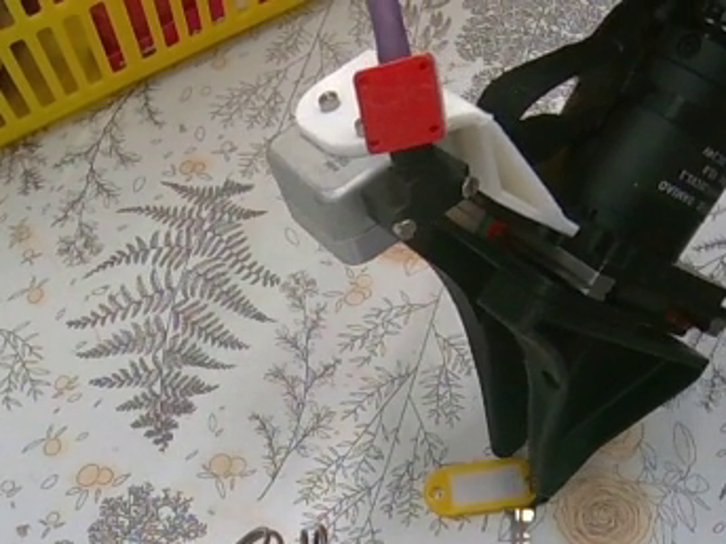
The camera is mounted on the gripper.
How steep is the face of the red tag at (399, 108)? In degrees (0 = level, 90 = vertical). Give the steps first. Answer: Normal (right, down, forward): [-0.04, -0.38, -0.92]
Up: [-0.04, -0.62, -0.78]
Result: 16 deg
